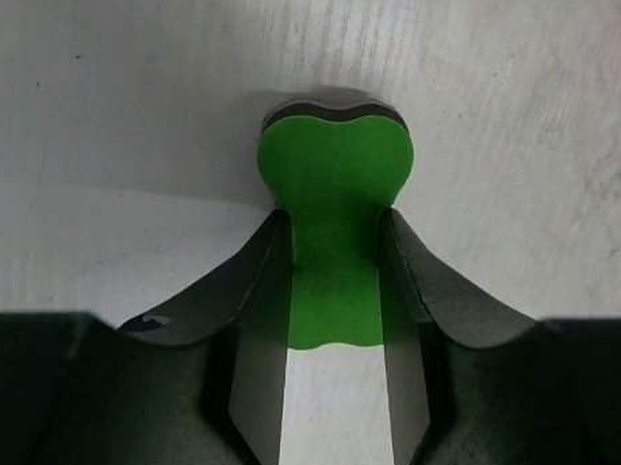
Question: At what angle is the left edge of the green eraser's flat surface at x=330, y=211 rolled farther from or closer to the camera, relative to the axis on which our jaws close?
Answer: 2 deg closer

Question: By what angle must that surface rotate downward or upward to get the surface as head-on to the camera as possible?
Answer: turn it 26 deg up

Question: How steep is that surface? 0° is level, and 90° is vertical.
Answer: 16 deg

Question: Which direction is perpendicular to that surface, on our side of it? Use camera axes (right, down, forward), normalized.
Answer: x=-0.02, y=0.47, z=-0.88

